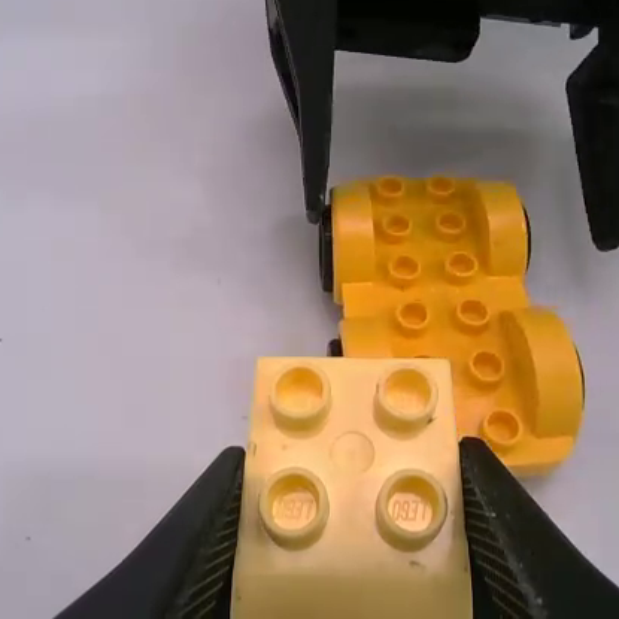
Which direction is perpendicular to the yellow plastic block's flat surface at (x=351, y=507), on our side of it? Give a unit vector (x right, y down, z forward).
(-0.07, -0.50, -0.86)
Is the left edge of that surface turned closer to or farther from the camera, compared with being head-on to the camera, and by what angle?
1 deg farther
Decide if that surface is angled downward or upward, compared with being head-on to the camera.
Up
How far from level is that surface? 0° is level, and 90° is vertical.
5 deg
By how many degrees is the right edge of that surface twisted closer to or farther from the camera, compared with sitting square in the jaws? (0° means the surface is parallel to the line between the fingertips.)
1 deg closer
